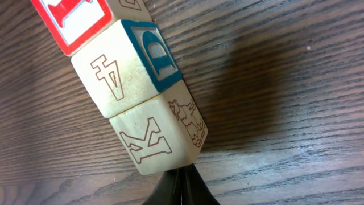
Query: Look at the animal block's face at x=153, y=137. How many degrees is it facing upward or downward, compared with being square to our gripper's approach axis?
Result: 6 degrees up.
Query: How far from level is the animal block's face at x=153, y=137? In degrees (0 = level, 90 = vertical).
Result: 2 degrees.
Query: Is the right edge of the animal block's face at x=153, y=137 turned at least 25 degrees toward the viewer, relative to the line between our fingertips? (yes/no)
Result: No.
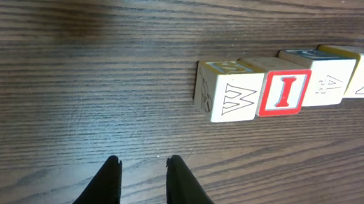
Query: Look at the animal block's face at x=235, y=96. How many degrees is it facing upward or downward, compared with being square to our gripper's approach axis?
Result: 5 degrees up.
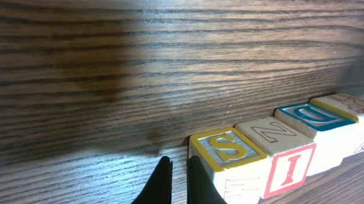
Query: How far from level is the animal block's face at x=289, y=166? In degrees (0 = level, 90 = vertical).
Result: 2 degrees.
